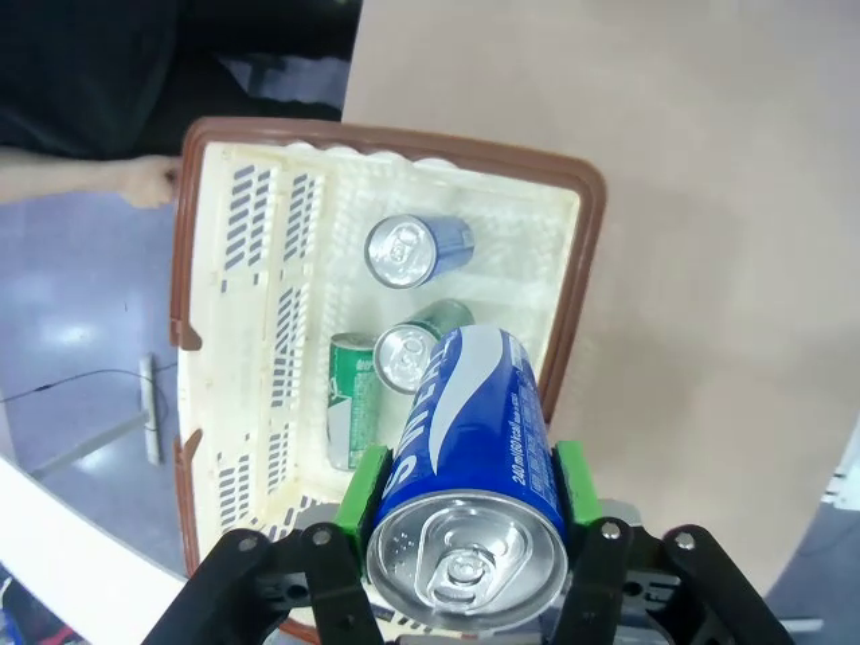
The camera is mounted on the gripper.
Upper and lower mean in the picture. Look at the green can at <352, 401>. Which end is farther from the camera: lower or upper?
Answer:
Lower
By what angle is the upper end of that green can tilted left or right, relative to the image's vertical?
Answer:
4° right
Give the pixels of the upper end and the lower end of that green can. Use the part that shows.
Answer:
<357, 333> and <347, 470>
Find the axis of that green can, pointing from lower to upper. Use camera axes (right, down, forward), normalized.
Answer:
(0.12, -0.97, -0.21)
